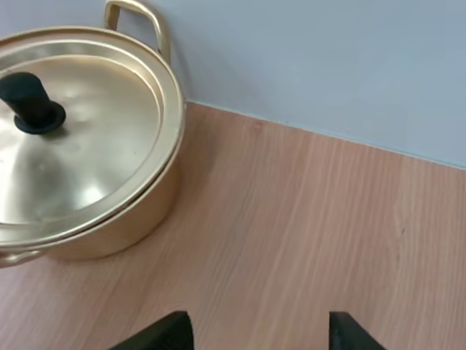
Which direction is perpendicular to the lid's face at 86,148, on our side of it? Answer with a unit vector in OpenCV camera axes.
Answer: [-0.08, -0.56, -0.82]
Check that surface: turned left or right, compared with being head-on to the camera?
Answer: left
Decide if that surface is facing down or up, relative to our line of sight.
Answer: up
